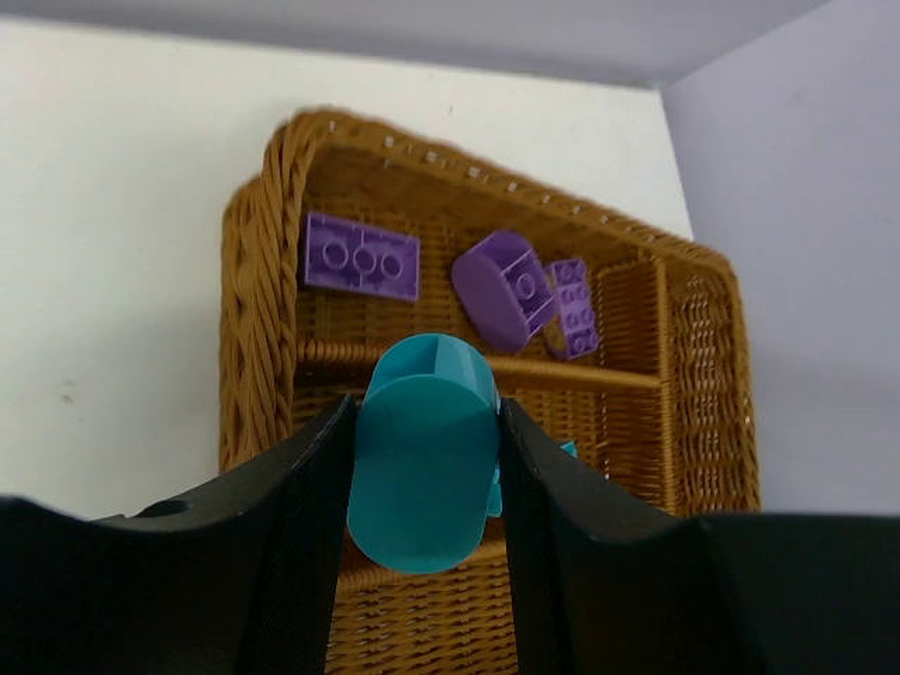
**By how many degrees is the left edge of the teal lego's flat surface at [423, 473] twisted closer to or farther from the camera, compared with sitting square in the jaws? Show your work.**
Normal (right, down, forward): (0.03, 0.24, -0.97)
Line between the fingertips: (1.00, 0.01, 0.00)
Result: 2 degrees closer.

